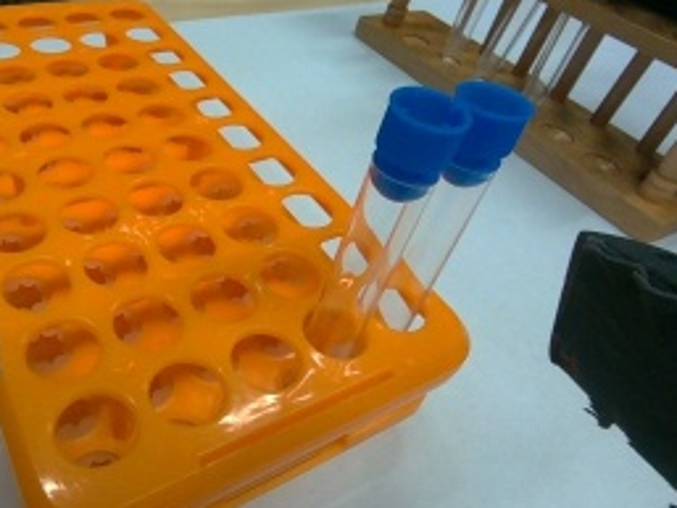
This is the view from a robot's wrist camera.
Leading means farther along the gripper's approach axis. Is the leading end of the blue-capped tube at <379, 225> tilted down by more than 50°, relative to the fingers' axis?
yes

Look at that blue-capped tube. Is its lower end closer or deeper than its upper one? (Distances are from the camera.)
deeper

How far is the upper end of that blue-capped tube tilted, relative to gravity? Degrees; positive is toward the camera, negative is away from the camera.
2

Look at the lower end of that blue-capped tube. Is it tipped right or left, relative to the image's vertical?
left

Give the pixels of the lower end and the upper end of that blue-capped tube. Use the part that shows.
<321, 352> and <439, 91>

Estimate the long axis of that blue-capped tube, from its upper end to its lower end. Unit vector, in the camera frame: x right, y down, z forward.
x=-0.27, y=0.67, z=0.70

